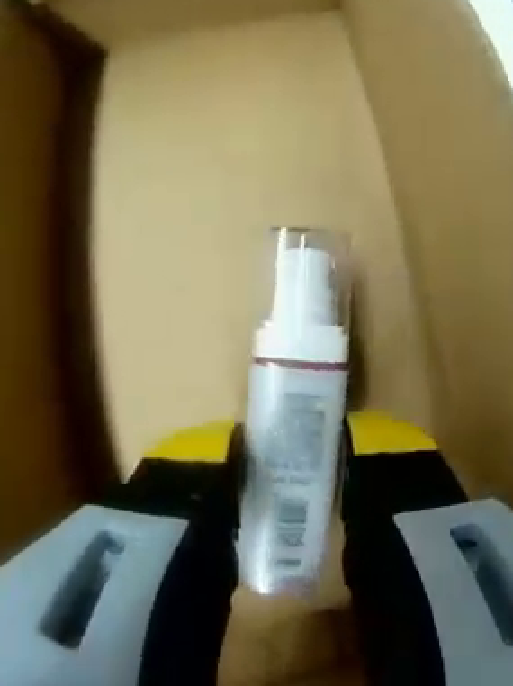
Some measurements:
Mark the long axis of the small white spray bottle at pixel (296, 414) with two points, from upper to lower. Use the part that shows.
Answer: (313, 229) and (276, 594)
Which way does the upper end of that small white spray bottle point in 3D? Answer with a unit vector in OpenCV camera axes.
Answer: x=0.12, y=-0.98, z=0.13
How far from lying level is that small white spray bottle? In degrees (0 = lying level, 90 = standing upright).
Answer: 10 deg
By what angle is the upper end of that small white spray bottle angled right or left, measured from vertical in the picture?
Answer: 6 deg right
